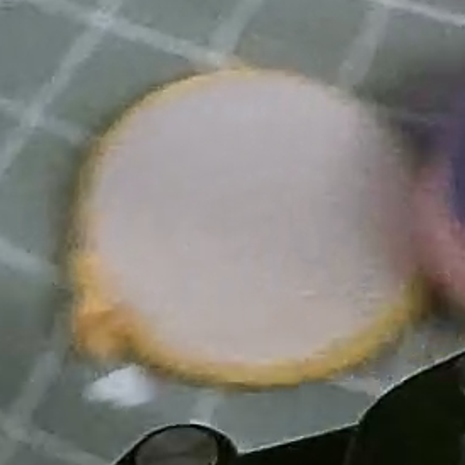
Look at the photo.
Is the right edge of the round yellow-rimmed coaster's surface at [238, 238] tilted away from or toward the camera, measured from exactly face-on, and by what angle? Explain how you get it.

Normal (right, down, forward): (-0.06, -0.53, -0.84)
Result: 4° toward the camera

